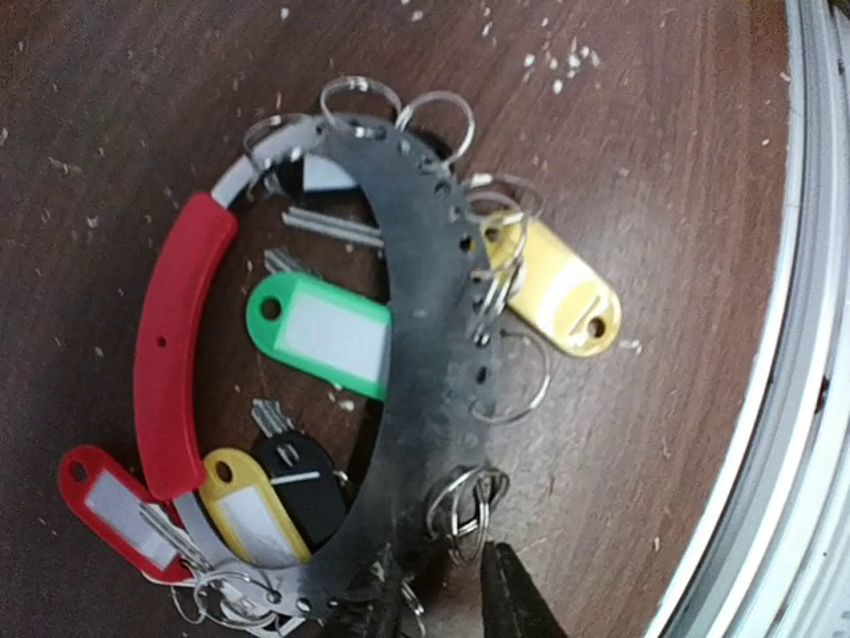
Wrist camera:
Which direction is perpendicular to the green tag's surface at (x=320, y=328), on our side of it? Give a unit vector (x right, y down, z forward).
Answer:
(0.02, -0.03, -1.00)
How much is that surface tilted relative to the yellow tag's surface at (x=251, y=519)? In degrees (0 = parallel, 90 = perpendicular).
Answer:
5 degrees
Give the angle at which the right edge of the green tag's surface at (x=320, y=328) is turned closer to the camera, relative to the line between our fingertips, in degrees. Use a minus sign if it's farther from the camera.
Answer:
-4
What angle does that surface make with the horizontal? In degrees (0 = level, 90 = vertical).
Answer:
7 degrees
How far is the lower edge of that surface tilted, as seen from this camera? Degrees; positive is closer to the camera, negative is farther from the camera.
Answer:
1
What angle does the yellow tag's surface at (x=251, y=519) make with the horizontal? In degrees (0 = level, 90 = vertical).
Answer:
2 degrees
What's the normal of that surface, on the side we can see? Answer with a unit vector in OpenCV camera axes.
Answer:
(0.08, -0.10, -0.99)
